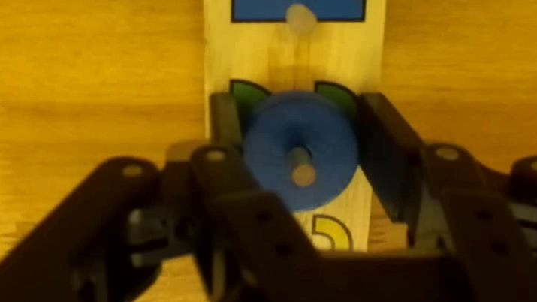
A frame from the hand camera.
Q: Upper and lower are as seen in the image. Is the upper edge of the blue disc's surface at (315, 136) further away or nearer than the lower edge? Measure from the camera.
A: Nearer
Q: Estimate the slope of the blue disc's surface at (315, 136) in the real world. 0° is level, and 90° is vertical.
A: 6°
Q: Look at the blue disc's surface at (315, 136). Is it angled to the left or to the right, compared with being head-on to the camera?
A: To the right
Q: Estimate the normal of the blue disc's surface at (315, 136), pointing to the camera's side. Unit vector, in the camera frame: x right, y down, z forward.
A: (0.10, 0.33, -0.94)
